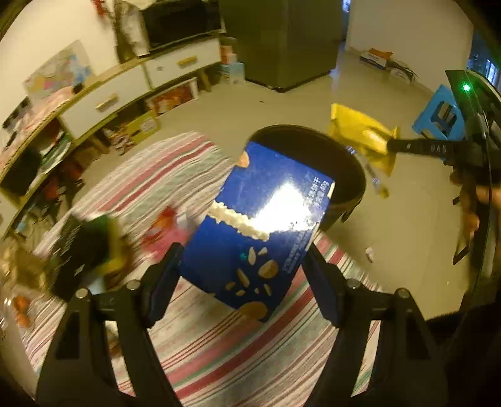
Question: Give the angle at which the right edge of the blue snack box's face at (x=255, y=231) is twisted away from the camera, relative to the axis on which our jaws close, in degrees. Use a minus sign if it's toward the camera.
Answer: -6

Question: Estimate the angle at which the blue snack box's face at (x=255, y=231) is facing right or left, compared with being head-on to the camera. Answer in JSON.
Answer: {"direction": "left", "degrees": 1}

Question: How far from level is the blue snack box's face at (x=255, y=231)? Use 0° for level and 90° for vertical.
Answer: 20 degrees

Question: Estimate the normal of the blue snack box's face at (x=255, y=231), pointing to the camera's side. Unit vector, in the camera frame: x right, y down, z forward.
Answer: x=-0.04, y=-0.20, z=-0.98

